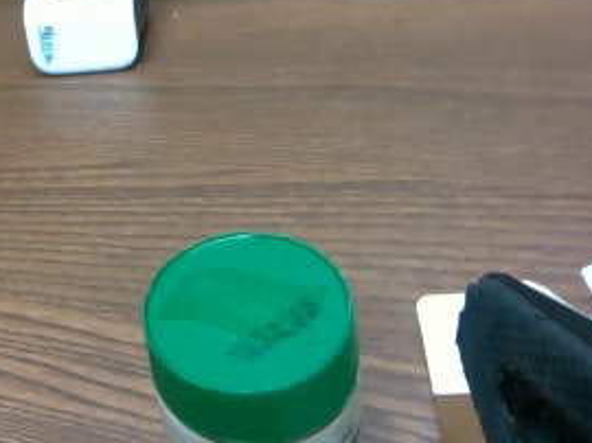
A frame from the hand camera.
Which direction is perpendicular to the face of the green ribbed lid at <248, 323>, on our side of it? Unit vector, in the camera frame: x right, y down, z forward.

x=-0.04, y=-0.74, z=-0.67

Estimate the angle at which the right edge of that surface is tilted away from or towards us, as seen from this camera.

6 degrees towards us.

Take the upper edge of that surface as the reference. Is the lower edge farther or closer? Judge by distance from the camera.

Closer.

